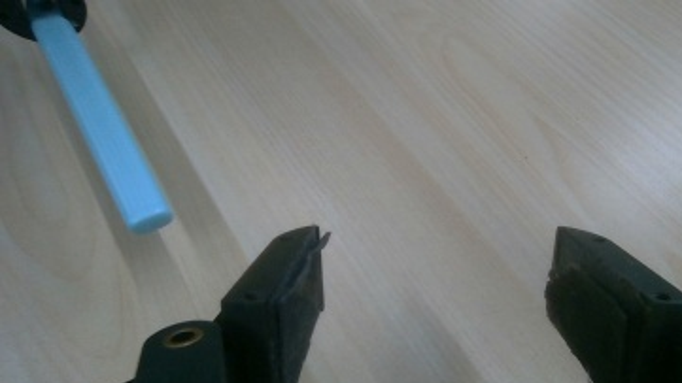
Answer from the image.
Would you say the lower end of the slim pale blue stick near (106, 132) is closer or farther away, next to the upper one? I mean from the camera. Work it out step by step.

Ends: lower (155, 229); upper (43, 13)
Axis, upper to lower (right, down, forward): (0.52, 0.71, -0.47)
Result: Closer

